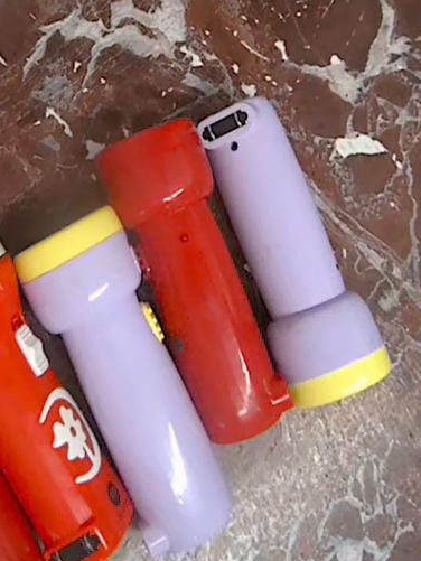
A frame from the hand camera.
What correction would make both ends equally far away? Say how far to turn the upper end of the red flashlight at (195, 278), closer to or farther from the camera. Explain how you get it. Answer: Ends: upper (146, 131); lower (249, 439)
Axis, lower to upper (right, down, forward): x=-0.33, y=-0.93, z=-0.14
Result: turn it 8° farther from the camera
